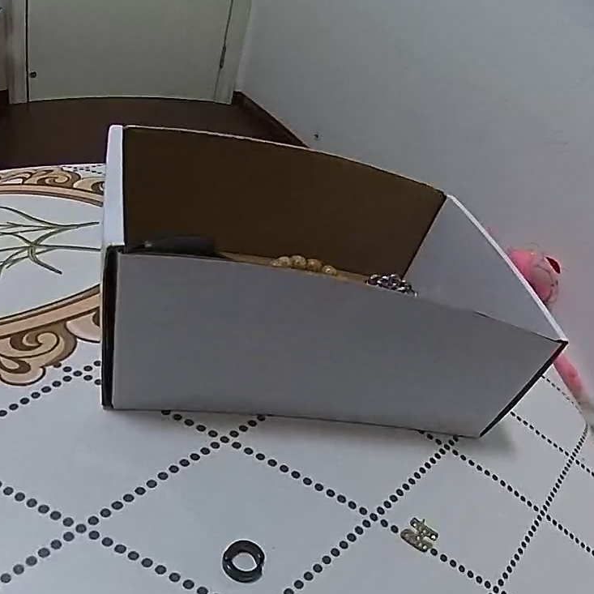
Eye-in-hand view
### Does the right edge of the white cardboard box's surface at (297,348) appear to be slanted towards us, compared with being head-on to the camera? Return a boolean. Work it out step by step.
Normal (right, down, forward): (0.21, 0.63, -0.75)
Result: false

